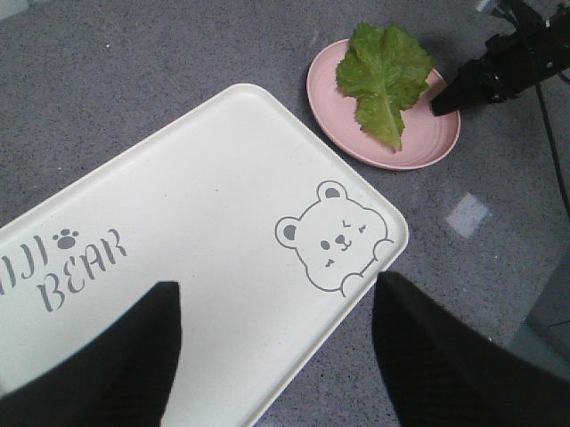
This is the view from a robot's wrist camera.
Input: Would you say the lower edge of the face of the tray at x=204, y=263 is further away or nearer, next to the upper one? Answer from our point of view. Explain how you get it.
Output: Normal (right, down, forward): [0.23, -0.42, -0.88]
Result: Nearer
